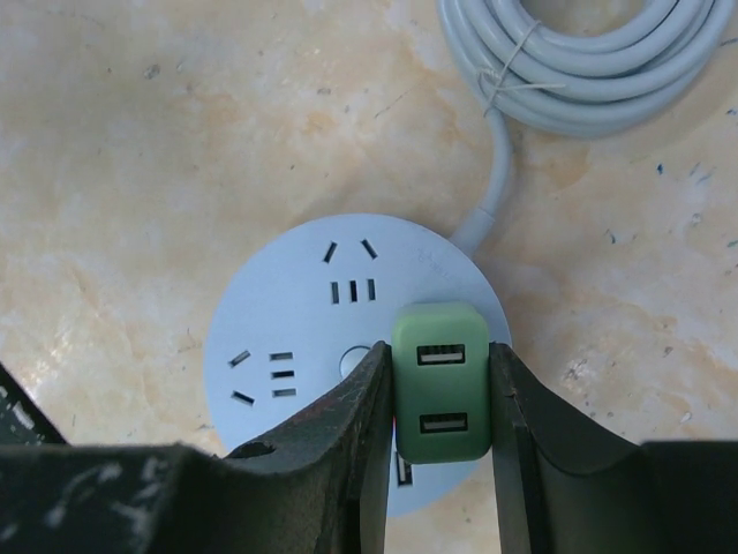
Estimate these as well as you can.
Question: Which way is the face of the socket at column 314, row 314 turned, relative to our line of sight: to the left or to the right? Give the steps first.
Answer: Normal (right, down, forward): [-0.17, -0.01, -0.99]
Result: Left

